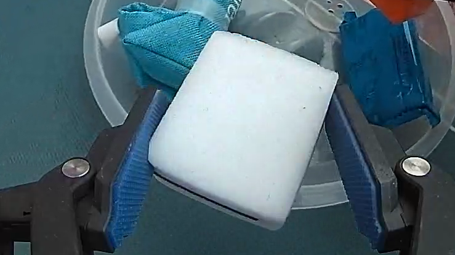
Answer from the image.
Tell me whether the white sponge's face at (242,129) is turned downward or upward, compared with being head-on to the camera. upward
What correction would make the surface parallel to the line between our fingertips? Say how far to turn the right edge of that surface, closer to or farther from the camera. turn it closer to the camera by 4 degrees
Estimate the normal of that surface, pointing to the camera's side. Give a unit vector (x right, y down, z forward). [0.04, -0.39, -0.92]
